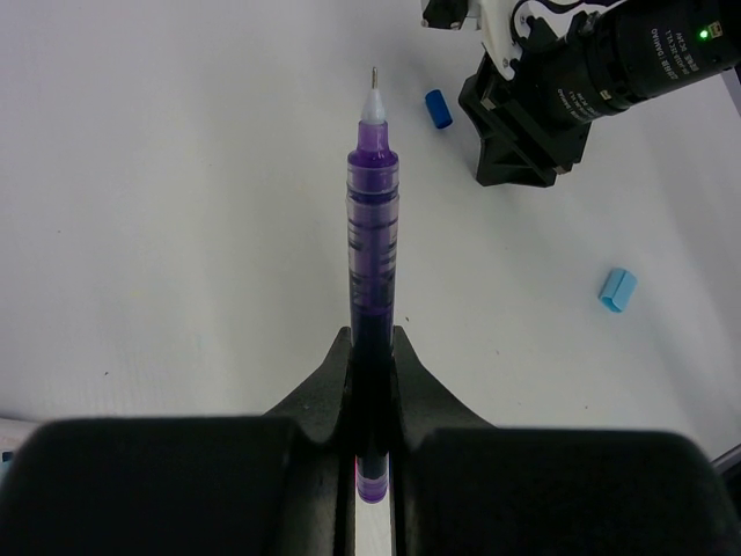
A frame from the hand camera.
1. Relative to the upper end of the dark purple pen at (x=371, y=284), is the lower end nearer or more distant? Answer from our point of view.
More distant.
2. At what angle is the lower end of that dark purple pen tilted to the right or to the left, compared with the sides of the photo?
1 degree left.
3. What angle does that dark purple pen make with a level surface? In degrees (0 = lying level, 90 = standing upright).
43 degrees.
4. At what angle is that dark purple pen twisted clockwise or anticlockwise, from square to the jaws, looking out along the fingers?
2 degrees clockwise.
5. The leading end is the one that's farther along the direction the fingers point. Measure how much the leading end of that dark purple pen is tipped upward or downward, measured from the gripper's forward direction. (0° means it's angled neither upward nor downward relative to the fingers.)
71 degrees up.
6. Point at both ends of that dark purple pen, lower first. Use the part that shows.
(x=368, y=502) and (x=375, y=67)
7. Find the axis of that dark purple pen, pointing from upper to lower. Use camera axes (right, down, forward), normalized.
[-0.01, 0.86, 0.51]
